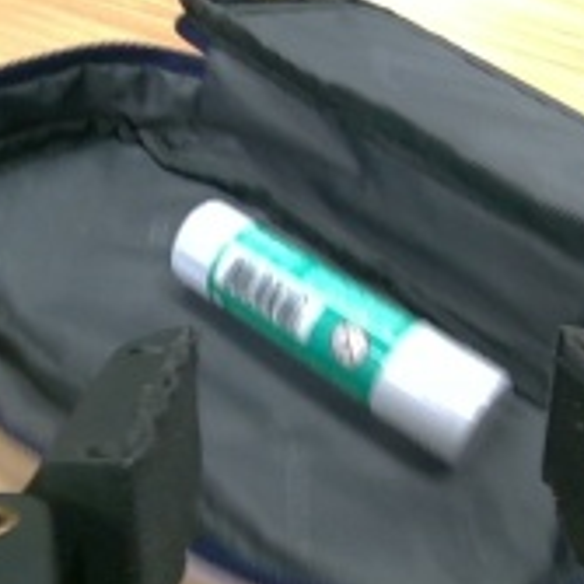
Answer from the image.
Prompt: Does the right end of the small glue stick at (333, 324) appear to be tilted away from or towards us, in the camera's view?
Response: towards

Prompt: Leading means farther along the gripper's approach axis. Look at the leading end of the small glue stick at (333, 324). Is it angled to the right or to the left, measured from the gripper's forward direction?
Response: left

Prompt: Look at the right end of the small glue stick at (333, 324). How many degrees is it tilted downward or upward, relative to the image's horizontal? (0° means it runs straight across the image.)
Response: down by 33 degrees

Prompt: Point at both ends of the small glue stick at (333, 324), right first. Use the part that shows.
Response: (485, 422) and (181, 227)

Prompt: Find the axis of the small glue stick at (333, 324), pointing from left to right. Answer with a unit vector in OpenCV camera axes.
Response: x=0.75, y=0.47, z=-0.47

